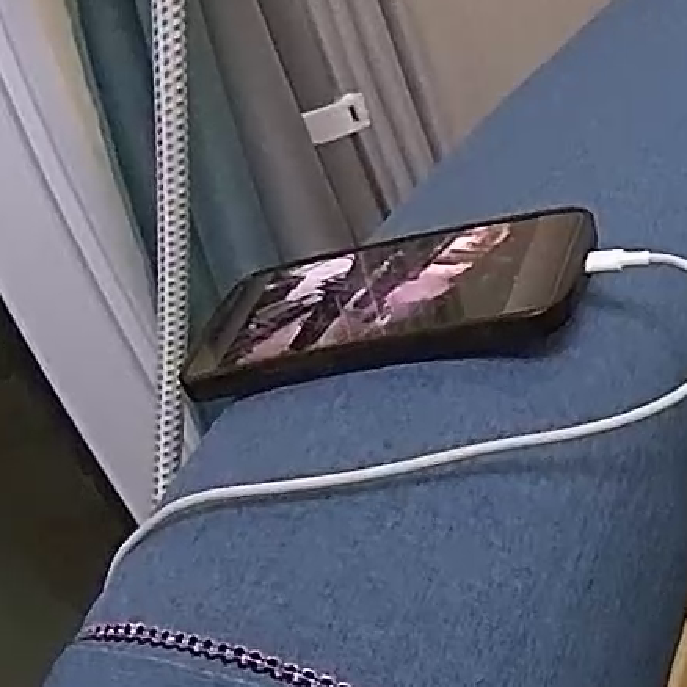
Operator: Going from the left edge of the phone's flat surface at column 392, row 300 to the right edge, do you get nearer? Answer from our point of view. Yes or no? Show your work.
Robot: Normal (right, down, forward): (-0.37, -0.80, -0.48)
Result: yes
